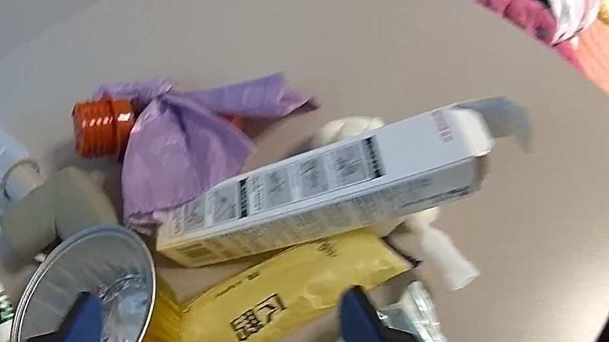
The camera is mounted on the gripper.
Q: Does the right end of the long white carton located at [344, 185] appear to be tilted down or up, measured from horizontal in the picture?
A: Up
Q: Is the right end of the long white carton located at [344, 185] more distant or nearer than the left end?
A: Nearer
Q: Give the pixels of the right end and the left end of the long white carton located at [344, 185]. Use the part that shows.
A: [528, 119] and [156, 246]
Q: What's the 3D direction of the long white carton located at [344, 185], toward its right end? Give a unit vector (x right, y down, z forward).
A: (0.92, -0.33, -0.21)
